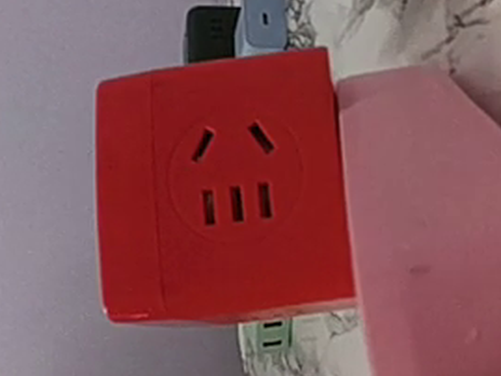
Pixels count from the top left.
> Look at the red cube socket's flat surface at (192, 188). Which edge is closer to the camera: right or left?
the right edge
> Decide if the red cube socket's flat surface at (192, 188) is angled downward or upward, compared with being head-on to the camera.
upward
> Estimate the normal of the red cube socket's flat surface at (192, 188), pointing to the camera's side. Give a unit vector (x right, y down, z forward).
[-0.18, -0.23, -0.96]
